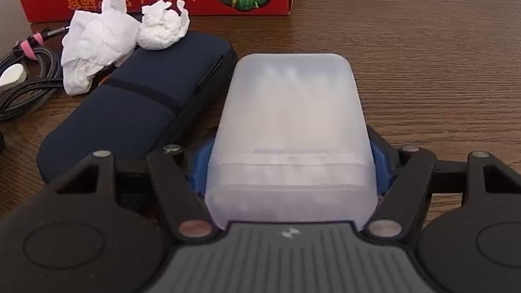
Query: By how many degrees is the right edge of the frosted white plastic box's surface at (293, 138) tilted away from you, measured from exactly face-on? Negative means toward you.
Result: 0
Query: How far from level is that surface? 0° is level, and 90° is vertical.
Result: 3°
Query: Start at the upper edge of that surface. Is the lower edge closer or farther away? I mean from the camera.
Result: Closer
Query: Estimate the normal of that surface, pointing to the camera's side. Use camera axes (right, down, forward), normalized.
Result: [-0.07, -0.65, -0.75]
